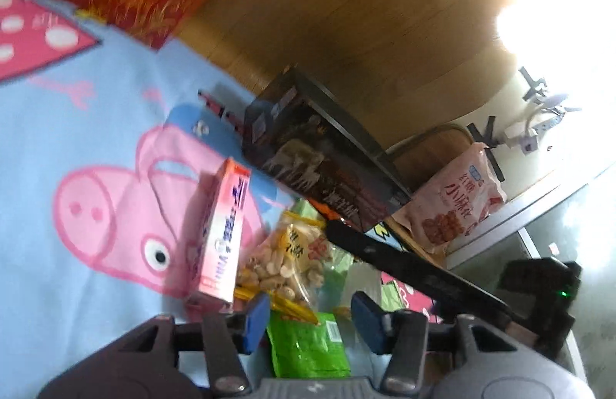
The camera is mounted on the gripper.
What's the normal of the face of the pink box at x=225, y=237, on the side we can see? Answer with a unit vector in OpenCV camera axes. (0.67, -0.57, -0.48)
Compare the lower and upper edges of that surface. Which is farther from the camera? upper
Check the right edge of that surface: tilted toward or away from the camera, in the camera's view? away
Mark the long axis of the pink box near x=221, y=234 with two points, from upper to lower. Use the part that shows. x=237, y=159 and x=209, y=310
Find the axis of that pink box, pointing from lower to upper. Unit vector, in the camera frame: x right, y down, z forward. (-0.05, -0.68, 0.73)
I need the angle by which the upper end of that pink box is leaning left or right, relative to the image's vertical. right by 11 deg
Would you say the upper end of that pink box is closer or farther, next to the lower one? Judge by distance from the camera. farther
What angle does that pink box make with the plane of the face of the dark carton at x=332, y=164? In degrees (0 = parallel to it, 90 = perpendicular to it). 83 deg
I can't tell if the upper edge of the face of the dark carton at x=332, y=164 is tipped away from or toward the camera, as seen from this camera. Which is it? toward
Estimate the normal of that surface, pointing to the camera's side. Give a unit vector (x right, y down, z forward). (0.17, 0.67, -0.72)
